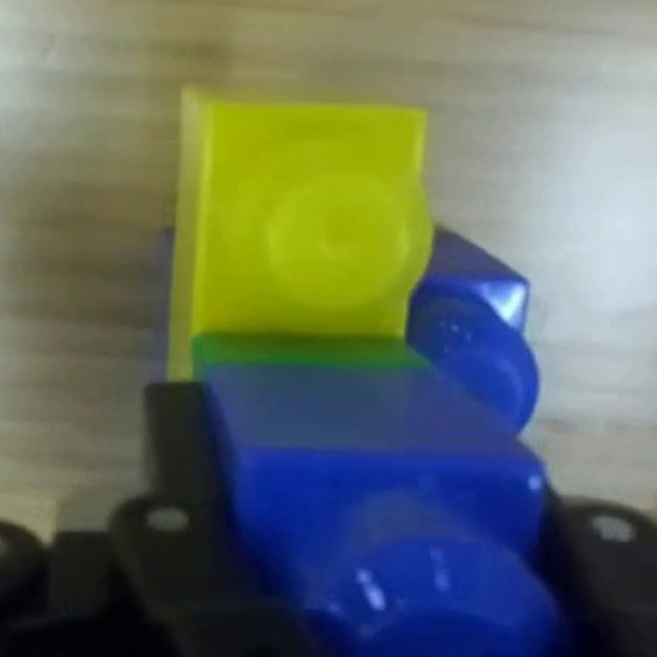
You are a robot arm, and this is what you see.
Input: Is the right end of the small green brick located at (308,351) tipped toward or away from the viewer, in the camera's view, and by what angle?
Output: 5 degrees away
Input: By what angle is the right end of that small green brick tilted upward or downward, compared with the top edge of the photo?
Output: 2 degrees down
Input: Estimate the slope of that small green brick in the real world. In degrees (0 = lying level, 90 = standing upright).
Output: 6 degrees
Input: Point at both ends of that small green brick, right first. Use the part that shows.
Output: (426,355) and (193,347)
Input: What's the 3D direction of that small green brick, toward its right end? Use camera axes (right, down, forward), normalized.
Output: [0.99, 0.03, 0.11]
